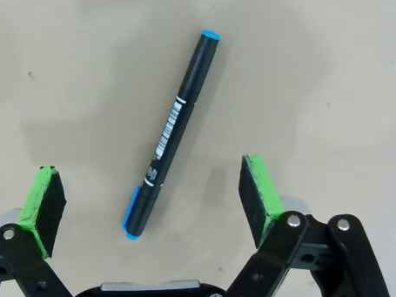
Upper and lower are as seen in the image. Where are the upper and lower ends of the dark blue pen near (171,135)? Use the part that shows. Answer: (212,31) and (128,237)
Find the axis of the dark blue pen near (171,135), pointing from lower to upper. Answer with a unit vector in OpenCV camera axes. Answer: x=0.37, y=-0.83, z=-0.41
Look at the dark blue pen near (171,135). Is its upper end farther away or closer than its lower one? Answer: Closer.
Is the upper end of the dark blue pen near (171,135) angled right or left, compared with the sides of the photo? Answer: Right.
